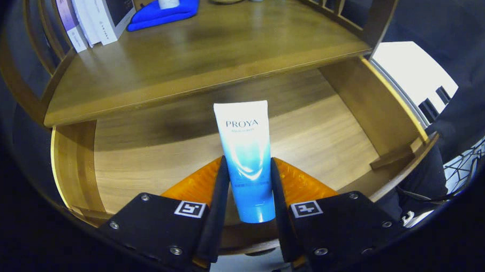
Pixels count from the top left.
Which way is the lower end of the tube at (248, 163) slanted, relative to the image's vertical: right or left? right
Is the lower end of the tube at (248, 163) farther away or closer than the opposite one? farther away
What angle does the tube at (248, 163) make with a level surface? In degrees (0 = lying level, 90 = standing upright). 25°
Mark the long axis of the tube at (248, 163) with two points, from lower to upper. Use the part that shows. (258, 223) and (238, 100)
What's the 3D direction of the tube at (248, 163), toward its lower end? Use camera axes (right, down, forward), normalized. (0.12, 0.98, 0.15)
